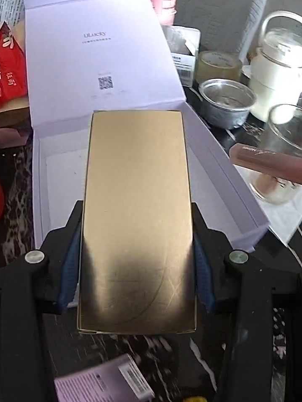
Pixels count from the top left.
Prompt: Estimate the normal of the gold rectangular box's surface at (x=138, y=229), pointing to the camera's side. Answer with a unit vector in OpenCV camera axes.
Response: (0.05, -0.28, -0.96)

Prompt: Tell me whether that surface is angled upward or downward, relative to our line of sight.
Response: up

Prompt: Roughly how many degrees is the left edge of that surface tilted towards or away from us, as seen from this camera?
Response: 0°

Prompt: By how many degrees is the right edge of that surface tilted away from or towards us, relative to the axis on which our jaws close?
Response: towards by 2°

